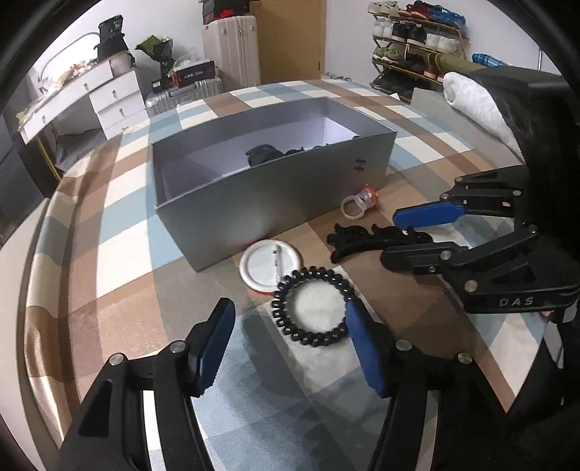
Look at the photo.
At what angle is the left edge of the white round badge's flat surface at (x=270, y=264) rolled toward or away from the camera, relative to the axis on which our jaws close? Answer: 0 deg
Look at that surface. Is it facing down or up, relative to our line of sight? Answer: Up
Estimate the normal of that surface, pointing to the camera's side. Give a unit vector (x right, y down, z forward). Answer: (0.01, -0.59, -0.81)
